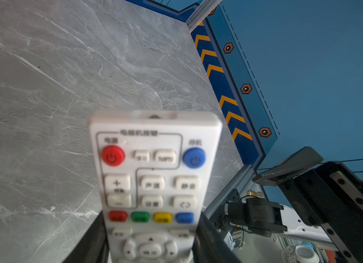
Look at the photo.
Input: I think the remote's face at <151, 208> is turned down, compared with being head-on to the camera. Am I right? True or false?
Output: True
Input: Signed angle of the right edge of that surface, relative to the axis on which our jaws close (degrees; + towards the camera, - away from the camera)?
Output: 1
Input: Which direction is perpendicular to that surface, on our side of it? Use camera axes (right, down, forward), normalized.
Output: x=0.19, y=0.43, z=-0.88
